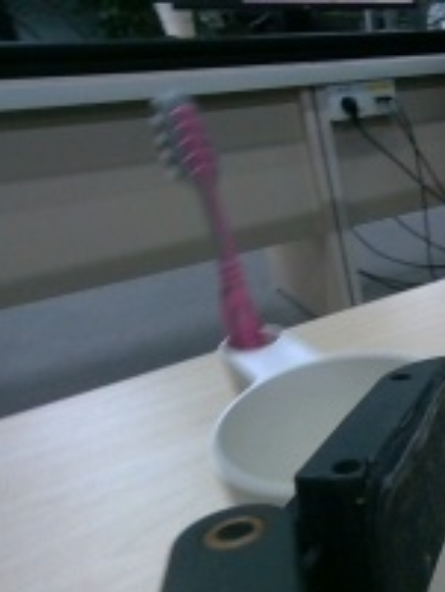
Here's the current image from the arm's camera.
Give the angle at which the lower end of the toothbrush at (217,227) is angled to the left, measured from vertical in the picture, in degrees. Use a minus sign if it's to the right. -16
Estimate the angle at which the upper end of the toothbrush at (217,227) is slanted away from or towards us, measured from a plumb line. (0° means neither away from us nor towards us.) 5 degrees towards us
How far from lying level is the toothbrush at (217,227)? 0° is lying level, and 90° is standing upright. 85 degrees
